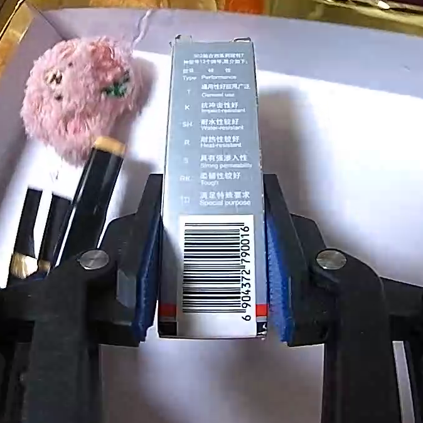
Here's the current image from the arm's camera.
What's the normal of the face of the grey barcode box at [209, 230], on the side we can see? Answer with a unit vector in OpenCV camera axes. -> (-0.05, -0.23, -0.97)
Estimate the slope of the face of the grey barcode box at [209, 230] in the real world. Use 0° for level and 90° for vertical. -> 15°
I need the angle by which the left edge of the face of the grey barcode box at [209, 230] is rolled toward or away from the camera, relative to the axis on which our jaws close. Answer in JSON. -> {"direction": "away", "degrees": 3}
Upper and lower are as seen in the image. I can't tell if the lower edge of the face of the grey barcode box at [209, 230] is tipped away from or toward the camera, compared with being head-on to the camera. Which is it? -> Toward
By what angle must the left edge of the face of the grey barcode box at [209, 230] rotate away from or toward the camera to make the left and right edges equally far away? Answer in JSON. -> {"turn": "toward", "degrees": 3}
